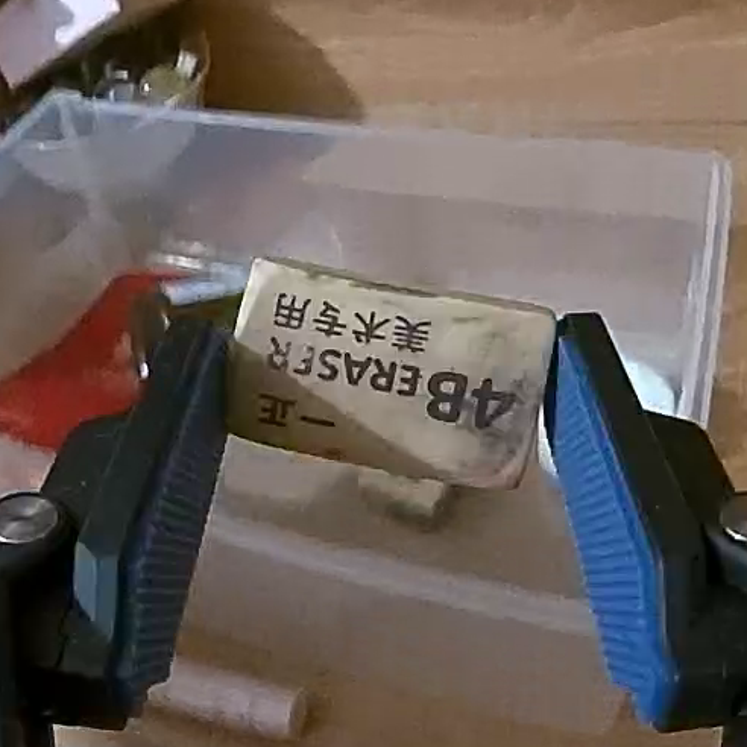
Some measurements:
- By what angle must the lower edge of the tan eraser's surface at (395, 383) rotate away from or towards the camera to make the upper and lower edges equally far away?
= 0°
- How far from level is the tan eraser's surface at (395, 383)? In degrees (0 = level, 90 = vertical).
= 43°
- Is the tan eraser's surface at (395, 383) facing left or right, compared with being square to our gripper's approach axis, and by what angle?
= 1° left
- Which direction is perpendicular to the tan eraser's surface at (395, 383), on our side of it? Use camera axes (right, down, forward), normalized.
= x=-0.01, y=0.00, z=-1.00
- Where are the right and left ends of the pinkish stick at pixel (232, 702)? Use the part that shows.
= (311, 721) and (155, 680)
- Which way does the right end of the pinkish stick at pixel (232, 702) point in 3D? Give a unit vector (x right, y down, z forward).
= x=0.95, y=0.10, z=-0.28
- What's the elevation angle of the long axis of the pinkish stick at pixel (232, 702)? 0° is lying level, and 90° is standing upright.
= 0°
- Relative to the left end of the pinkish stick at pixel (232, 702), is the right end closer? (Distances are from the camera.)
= yep
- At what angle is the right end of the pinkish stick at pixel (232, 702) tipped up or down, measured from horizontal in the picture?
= 15° down
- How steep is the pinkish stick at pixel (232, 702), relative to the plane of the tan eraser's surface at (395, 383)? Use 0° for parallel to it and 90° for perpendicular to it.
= 16°
